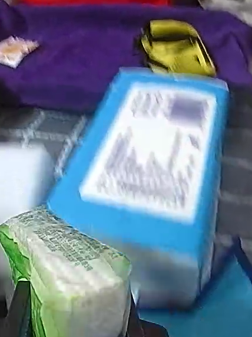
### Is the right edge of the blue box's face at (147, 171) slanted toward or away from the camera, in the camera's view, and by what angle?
0 degrees

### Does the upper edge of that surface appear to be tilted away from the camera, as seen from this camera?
Yep

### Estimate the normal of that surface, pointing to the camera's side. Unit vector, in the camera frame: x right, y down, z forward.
(-0.05, -0.69, -0.73)

